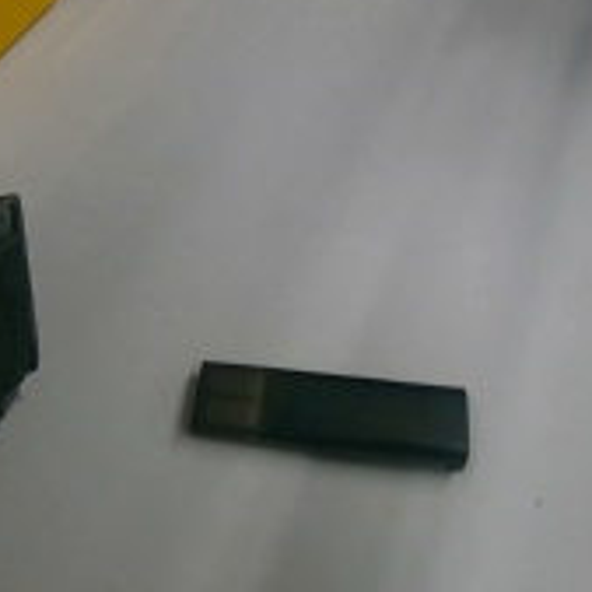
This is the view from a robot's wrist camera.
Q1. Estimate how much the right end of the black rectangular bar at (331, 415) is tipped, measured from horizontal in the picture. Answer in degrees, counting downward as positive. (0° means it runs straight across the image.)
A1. 8

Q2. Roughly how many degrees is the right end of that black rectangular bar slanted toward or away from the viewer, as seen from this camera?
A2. 4 deg away.

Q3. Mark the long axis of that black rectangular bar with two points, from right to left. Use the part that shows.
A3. (469, 434) and (195, 396)

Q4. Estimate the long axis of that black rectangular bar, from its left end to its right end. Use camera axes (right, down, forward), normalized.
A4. x=0.99, y=0.14, z=0.01

